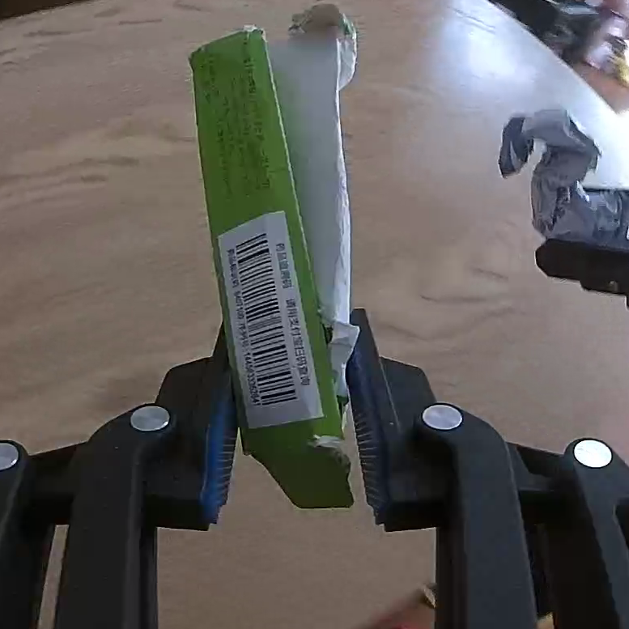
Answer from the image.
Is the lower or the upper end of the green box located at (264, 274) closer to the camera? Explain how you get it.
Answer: Ends: lower (307, 514); upper (227, 31)
Axis, upper to lower (right, down, forward): x=0.19, y=0.96, z=-0.19
Result: The lower end.
